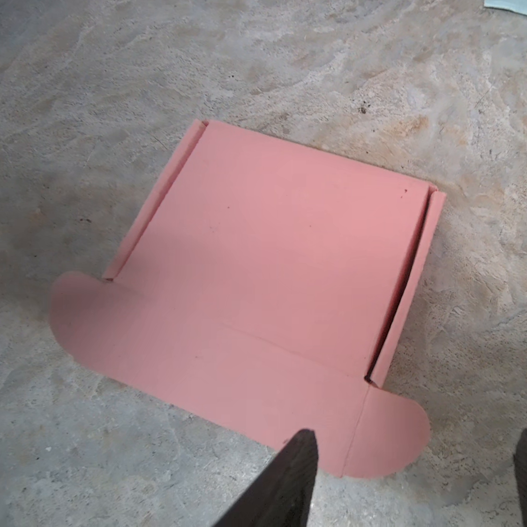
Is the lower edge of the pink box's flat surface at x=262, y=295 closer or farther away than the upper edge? closer
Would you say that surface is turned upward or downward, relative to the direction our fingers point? up
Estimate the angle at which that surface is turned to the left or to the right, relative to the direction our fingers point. left by 3 degrees
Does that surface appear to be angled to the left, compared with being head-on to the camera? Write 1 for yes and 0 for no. 1
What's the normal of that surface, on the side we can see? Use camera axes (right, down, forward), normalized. [-0.43, -0.31, -0.85]
